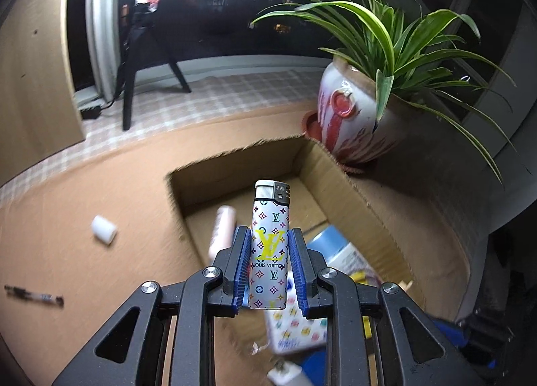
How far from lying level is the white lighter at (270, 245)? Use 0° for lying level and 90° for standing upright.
13°

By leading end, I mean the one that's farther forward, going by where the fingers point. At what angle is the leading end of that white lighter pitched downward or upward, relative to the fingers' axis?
51° up

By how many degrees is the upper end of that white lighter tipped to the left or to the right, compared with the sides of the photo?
2° right

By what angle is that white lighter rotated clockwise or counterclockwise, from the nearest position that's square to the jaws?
3° CW

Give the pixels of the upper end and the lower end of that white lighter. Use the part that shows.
(272, 180) and (267, 309)

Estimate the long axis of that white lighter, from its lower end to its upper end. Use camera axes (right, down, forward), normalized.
x=0.04, y=-0.94, z=0.34

